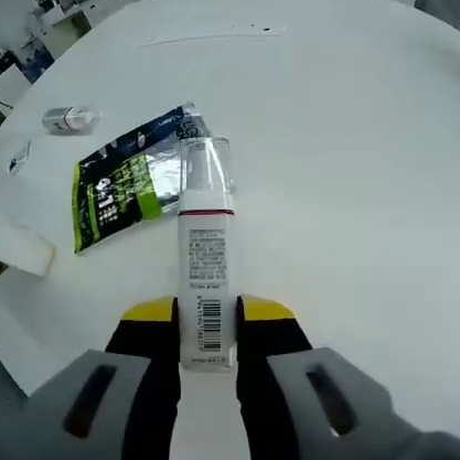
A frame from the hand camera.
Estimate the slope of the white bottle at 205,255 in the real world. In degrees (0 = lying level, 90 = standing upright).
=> 11 degrees
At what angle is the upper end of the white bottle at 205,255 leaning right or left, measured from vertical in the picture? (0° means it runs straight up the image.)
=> 0 degrees
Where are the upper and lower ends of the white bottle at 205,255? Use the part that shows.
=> 205,138 and 207,370
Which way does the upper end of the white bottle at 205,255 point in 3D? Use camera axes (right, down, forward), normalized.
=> x=-0.03, y=-0.99, z=0.15
